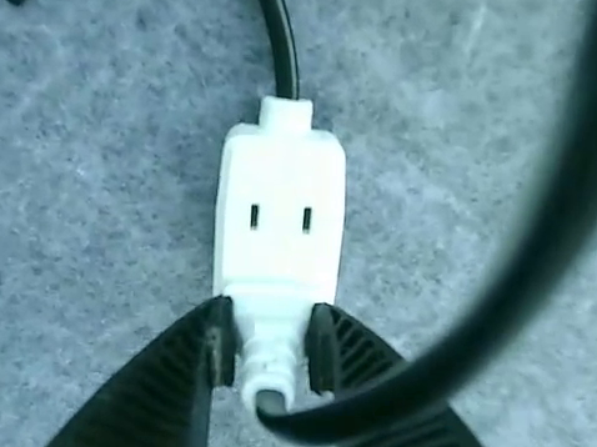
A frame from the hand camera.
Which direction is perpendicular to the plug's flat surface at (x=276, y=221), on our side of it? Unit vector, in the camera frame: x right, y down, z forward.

(0.02, 0.29, -0.96)

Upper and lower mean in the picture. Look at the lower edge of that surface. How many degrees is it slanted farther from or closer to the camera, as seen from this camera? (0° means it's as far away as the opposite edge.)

17° farther.

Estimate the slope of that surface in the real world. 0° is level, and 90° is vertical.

2°.

